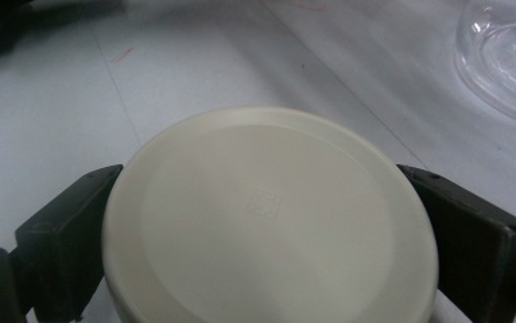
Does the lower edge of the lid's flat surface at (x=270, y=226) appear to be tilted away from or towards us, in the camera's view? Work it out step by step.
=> Normal (right, down, forward): [0.09, -0.58, -0.81]
Result: Towards us
